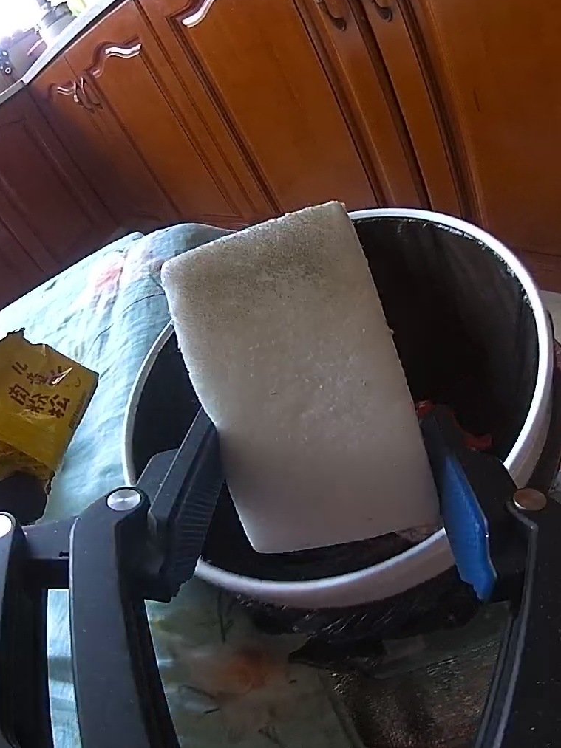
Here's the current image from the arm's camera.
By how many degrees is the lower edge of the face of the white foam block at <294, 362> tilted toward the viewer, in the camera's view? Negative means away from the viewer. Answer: -2
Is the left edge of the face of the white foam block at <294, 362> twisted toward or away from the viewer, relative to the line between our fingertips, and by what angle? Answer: 9 deg away
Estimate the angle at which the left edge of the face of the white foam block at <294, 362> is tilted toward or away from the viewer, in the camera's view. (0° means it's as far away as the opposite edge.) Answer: 12 deg away
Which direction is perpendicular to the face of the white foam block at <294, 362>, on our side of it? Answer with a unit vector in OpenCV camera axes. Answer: [-0.24, 0.06, -0.97]
